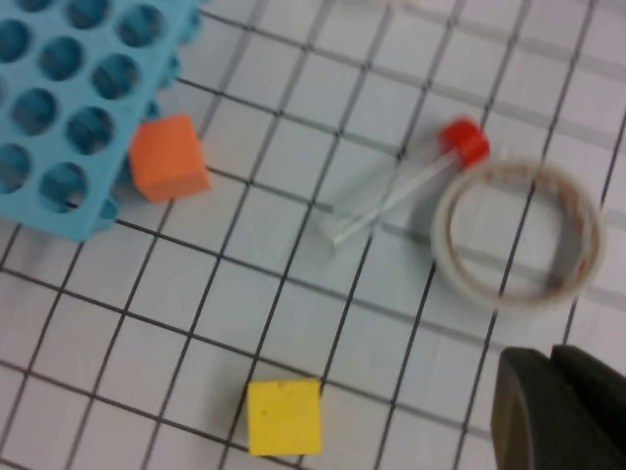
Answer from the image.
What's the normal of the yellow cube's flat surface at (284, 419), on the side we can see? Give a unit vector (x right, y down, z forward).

[-0.04, -0.23, -0.97]

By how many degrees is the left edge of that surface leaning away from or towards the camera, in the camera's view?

5 deg away from the camera

